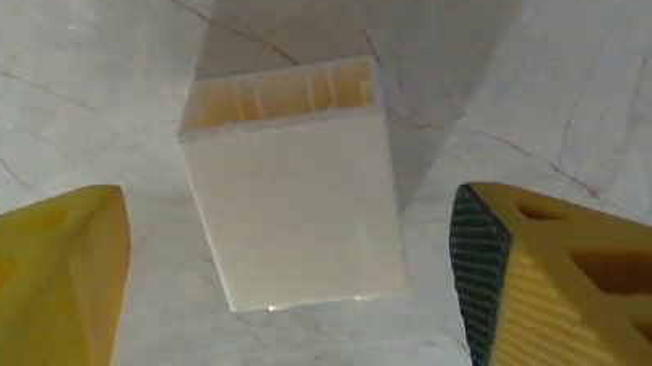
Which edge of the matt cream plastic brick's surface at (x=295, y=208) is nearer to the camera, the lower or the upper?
the upper edge

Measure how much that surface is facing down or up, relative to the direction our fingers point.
up by 3 deg

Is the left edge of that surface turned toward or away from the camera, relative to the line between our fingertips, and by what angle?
away from the camera by 1 deg

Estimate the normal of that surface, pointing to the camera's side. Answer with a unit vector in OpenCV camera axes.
[0.03, 0.66, -0.75]

